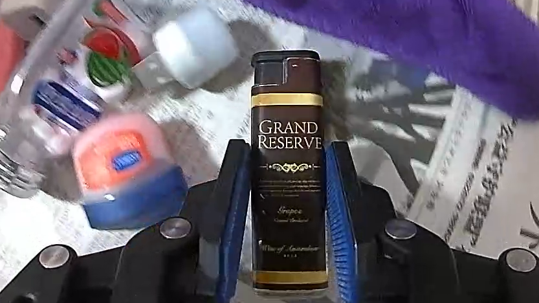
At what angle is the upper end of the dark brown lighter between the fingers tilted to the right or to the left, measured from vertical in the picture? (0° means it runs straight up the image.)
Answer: Left by 3 degrees
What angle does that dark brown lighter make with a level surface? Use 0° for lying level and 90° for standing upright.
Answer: 4 degrees
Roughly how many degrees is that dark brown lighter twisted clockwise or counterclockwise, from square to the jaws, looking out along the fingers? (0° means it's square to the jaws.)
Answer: CCW by 4 degrees
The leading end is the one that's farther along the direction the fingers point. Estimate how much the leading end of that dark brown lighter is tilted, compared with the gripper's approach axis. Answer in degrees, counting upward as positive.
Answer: 50
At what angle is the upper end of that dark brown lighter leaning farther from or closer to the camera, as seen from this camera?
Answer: Farther by 8 degrees
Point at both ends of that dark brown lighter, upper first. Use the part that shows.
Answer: (282, 51) and (294, 296)
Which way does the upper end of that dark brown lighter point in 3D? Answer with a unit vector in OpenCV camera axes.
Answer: x=-0.03, y=-0.98, z=0.18
